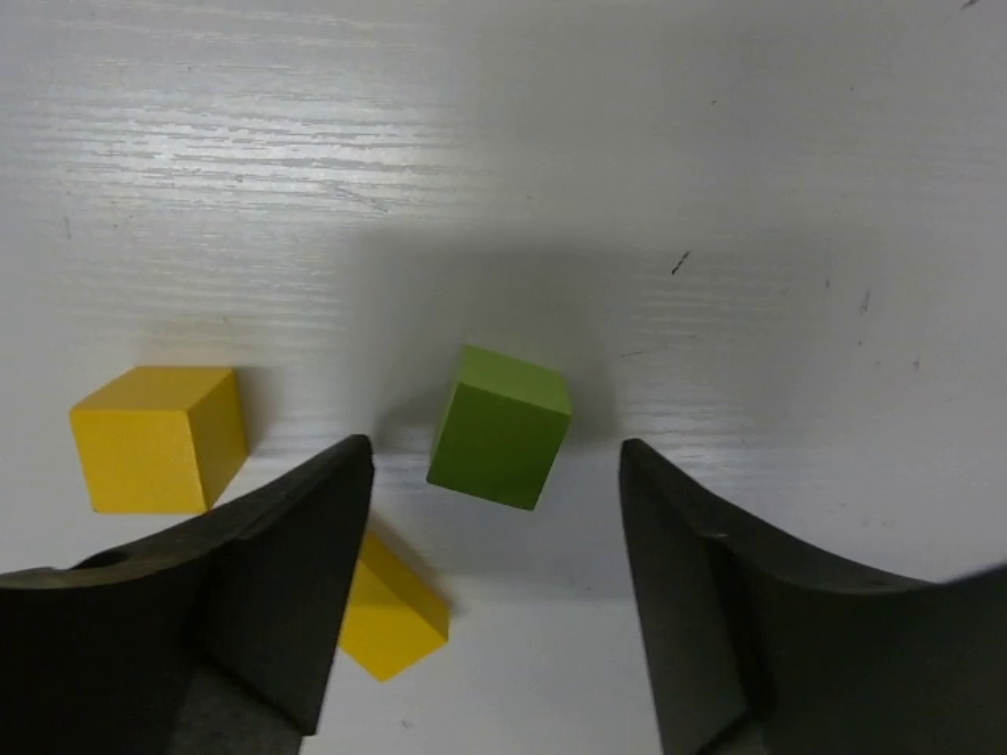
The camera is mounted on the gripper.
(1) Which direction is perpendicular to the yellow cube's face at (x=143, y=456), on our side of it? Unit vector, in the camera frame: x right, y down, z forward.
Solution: x=0.01, y=0.35, z=-0.94
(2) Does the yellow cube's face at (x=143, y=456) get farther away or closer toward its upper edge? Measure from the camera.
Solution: Closer.
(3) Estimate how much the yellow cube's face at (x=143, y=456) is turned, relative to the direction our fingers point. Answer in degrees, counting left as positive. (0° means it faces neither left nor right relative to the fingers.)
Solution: -3
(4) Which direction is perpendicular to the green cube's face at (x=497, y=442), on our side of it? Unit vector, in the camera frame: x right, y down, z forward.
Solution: x=-0.03, y=0.35, z=-0.94
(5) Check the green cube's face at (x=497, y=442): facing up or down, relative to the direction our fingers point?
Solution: Up.
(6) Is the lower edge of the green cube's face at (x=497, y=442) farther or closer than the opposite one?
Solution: Farther.
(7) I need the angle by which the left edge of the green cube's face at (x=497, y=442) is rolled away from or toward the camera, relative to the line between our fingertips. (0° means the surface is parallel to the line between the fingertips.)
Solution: 0 deg.
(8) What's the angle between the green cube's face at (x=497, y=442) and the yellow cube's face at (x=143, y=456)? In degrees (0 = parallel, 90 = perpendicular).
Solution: 2 deg.
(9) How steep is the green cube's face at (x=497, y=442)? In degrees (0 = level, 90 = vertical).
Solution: 2 deg.
